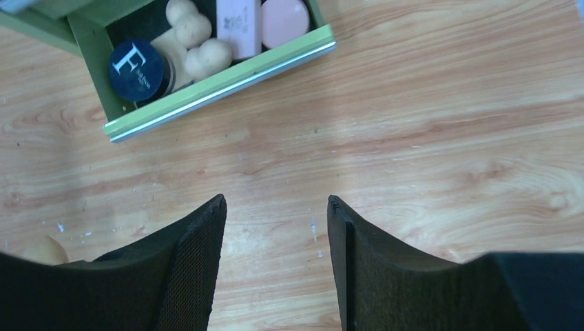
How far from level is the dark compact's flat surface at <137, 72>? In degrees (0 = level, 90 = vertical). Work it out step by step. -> Normal (right, down, forward): [-0.11, 0.10, -0.99]
Up: [-0.17, 0.01, -0.99]
Result: 6 degrees.
